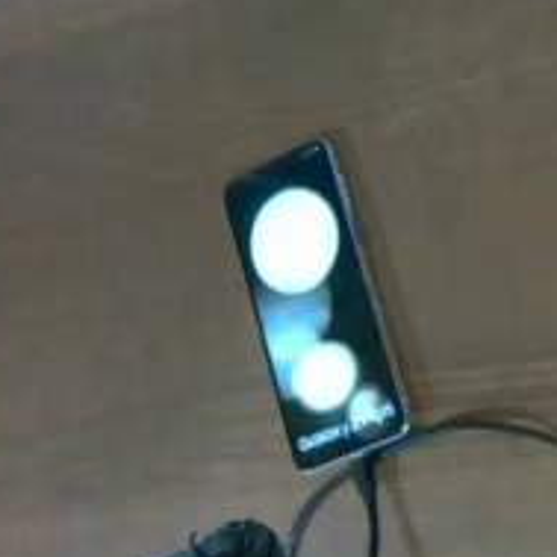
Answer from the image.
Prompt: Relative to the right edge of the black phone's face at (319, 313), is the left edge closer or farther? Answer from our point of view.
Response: farther

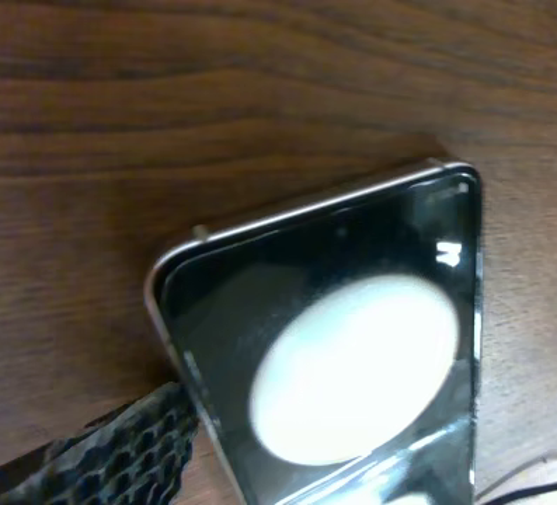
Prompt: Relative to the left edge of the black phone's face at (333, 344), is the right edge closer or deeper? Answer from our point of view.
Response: deeper

